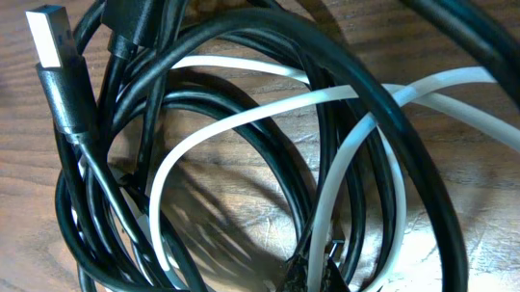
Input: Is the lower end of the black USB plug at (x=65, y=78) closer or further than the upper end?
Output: Further
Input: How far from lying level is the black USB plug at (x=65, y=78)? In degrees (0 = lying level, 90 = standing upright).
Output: 7 deg
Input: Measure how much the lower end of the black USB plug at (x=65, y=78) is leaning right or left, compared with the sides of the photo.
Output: 16 deg right
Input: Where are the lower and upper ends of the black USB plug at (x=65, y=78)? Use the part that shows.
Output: (x=83, y=142) and (x=43, y=5)
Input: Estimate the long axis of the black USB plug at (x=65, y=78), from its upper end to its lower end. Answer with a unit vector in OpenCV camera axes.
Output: (-0.01, 0.92, 0.40)
